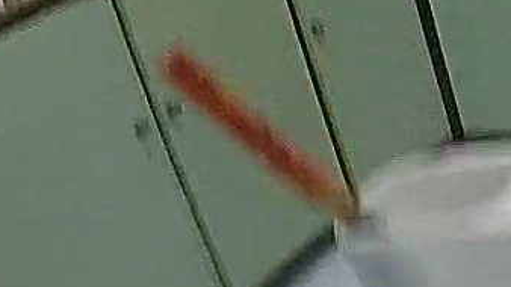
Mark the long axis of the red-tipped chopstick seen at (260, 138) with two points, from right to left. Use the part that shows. (357, 220) and (165, 56)
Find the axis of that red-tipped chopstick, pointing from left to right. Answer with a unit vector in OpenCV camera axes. x=0.74, y=0.63, z=0.23
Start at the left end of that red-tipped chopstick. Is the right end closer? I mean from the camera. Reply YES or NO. NO
